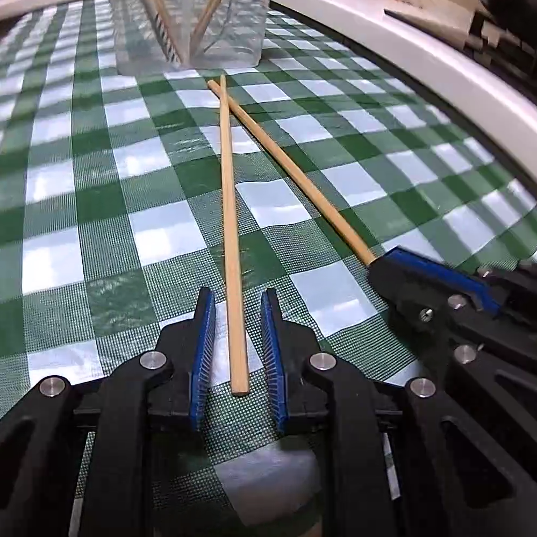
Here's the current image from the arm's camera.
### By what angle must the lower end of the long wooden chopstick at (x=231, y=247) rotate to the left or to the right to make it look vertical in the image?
turn it to the left by 3 deg

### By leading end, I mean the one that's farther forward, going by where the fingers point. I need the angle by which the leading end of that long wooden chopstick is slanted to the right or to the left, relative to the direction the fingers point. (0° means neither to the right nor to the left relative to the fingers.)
to the left by 4 deg

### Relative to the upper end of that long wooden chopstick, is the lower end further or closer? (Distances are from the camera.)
closer

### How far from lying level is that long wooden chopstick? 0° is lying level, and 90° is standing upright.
0 deg

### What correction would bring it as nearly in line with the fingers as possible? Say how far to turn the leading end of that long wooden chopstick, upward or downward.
turn it downward by 32 deg

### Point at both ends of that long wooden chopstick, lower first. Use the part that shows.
(x=241, y=395) and (x=223, y=98)

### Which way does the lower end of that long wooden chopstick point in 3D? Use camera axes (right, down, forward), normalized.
[0.12, 0.83, -0.54]

